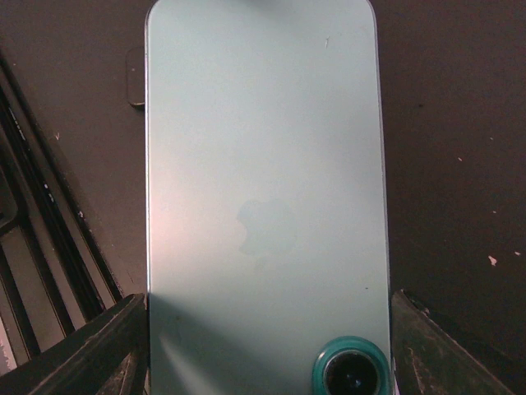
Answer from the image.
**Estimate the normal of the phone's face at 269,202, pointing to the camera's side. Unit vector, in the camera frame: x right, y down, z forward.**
[0.00, -0.07, -1.00]

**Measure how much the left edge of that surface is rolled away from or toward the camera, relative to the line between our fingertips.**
Toward the camera by 1°.

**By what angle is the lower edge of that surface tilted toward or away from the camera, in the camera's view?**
Toward the camera by 3°.

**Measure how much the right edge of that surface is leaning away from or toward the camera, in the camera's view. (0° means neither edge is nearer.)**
Away from the camera by 1°.

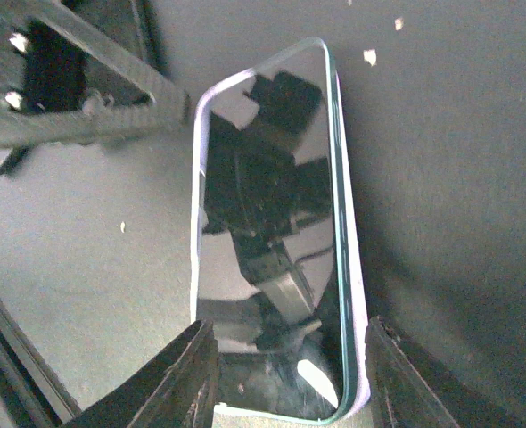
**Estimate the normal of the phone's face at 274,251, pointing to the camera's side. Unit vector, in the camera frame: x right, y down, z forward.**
[-0.59, -0.25, -0.77]

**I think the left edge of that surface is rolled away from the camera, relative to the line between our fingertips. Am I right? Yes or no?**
Yes.

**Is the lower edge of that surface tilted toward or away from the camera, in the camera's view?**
Toward the camera.

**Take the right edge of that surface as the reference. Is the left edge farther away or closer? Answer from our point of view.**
Farther away.

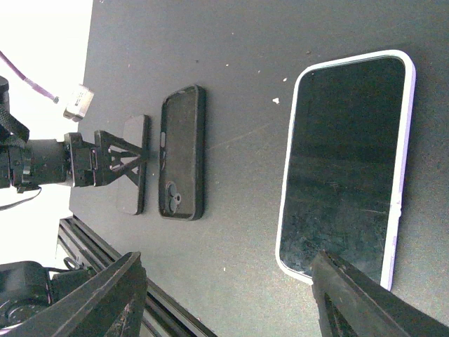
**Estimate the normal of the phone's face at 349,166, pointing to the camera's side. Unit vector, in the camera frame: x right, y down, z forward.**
[-0.72, -0.08, -0.69]

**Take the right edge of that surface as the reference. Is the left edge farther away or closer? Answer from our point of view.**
Farther away.

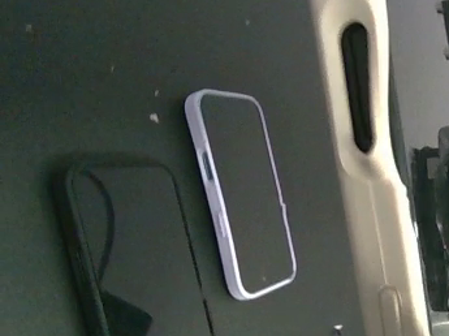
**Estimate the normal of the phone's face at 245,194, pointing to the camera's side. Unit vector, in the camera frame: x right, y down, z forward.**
[0.75, -0.21, -0.62]

